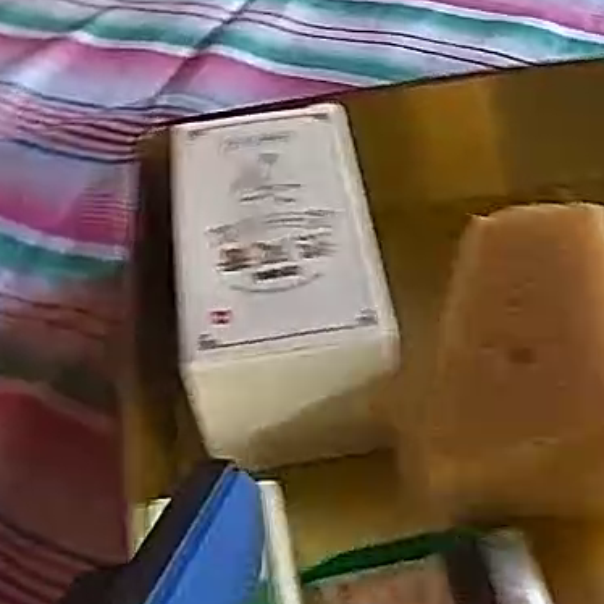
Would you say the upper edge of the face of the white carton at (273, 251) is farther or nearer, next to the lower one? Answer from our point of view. farther
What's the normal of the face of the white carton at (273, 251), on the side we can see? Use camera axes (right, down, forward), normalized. x=-0.10, y=-0.67, z=-0.74
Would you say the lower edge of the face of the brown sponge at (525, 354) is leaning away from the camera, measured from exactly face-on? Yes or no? no
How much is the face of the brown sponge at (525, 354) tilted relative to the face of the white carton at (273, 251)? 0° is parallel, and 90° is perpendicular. 10 deg
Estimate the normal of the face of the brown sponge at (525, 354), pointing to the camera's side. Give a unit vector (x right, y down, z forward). x=-0.25, y=-0.58, z=-0.77
